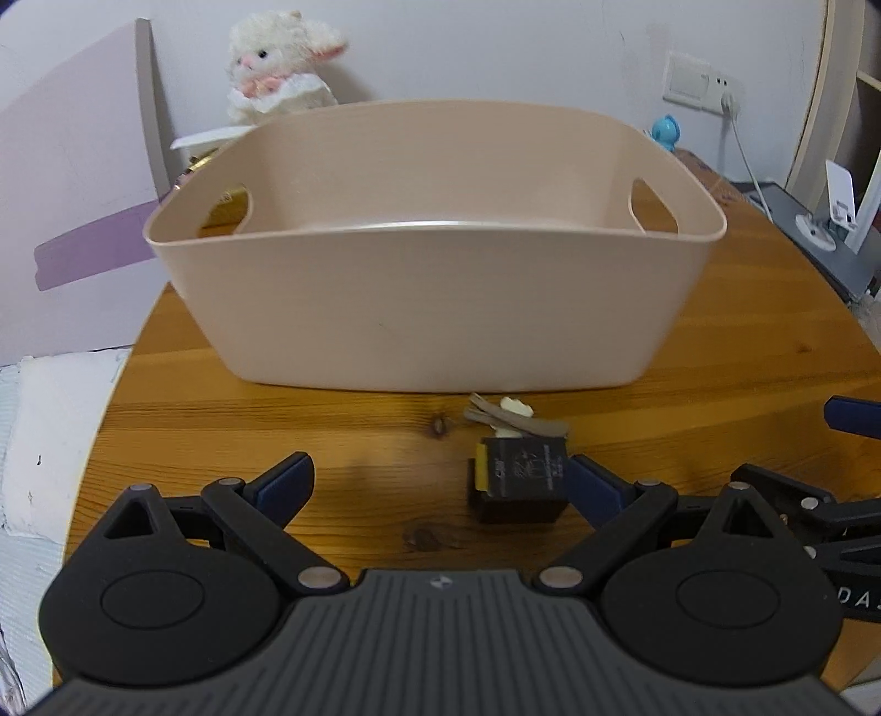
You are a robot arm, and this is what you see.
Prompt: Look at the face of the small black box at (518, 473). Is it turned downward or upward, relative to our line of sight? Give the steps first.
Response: Normal (right, down, forward): x=-0.02, y=-0.57, z=-0.82
Result: Up

